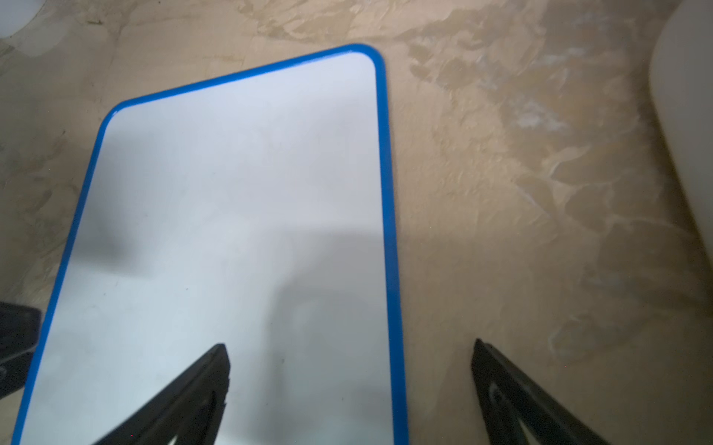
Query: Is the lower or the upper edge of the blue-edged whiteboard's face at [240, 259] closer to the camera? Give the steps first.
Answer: Normal (right, down, forward): (-0.21, -0.25, -0.94)
Result: lower
